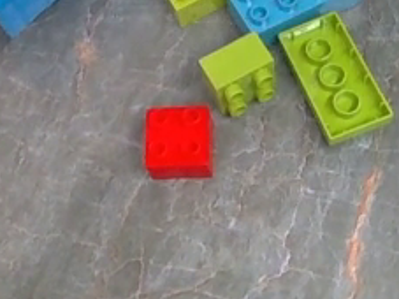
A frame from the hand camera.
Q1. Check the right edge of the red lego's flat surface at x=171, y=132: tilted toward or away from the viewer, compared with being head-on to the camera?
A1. Toward.

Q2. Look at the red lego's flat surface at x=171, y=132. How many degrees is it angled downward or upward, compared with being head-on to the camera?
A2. Up by 18°.

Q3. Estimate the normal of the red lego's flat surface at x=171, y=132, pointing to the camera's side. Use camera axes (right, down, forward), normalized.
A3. x=-0.12, y=-0.29, z=-0.95

